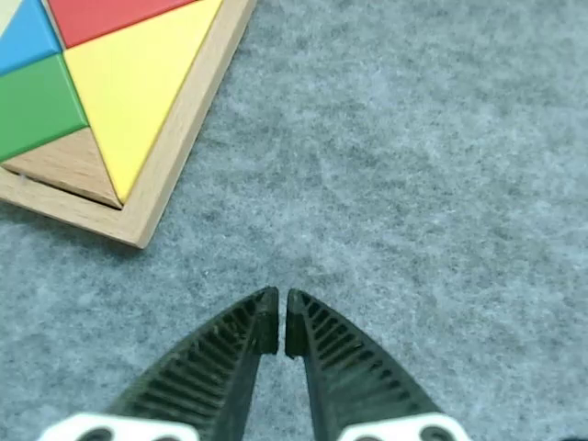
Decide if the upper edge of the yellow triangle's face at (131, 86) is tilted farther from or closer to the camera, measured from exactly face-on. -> farther
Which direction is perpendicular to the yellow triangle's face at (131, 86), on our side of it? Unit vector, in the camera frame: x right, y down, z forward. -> (0.00, -0.27, -0.96)
